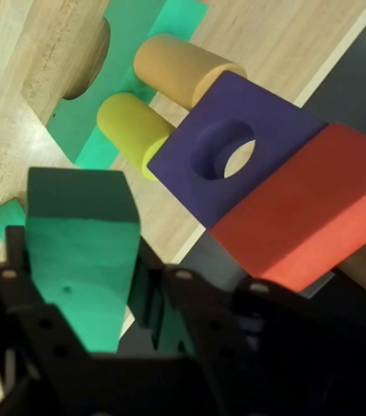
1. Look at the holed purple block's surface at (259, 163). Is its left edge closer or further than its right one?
further
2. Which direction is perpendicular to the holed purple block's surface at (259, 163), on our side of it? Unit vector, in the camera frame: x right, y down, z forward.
x=-0.58, y=-0.32, z=-0.75
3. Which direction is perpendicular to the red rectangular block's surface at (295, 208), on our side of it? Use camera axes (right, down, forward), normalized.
x=-0.50, y=-0.36, z=-0.79
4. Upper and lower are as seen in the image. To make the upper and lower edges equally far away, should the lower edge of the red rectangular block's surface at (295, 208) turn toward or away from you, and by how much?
turn it 23° away from me
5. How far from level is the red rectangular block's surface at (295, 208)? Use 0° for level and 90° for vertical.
89°
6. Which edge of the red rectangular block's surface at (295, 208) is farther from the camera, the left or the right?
left
